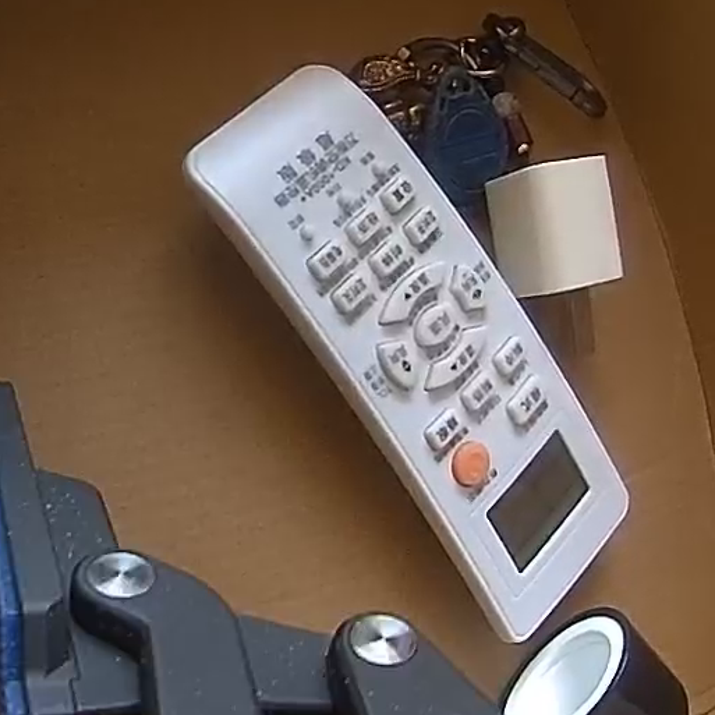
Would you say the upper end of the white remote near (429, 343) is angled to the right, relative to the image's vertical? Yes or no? No
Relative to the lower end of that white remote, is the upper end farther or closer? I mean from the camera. Closer
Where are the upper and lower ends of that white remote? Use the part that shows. (249, 100) and (580, 600)
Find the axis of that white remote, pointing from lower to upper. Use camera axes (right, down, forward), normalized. x=-0.58, y=-0.79, z=-0.19
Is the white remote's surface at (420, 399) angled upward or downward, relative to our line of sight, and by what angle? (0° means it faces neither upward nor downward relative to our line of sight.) Up by 6°
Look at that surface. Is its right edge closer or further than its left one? Further
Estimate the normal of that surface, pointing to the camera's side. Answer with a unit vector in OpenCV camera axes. x=0.46, y=-0.13, z=-0.88
